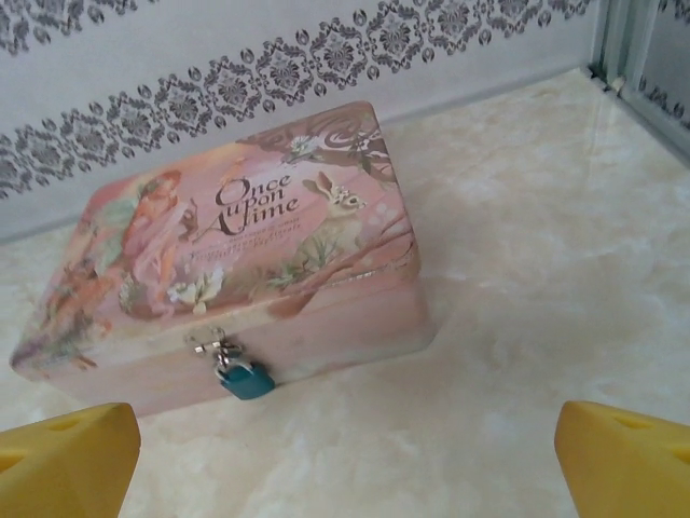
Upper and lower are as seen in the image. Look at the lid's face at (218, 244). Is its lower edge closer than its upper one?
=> Yes.
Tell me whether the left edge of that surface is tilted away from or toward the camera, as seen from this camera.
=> Away.
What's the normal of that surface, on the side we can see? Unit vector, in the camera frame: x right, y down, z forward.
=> (-0.28, -0.65, -0.71)
